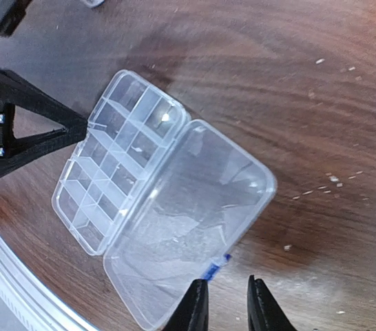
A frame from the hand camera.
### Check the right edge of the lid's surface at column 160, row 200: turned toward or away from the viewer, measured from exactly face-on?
Toward the viewer.

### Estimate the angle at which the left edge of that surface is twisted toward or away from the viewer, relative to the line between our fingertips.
Away from the viewer by 10 deg.

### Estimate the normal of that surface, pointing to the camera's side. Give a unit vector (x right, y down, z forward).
[-0.34, 0.00, -0.94]

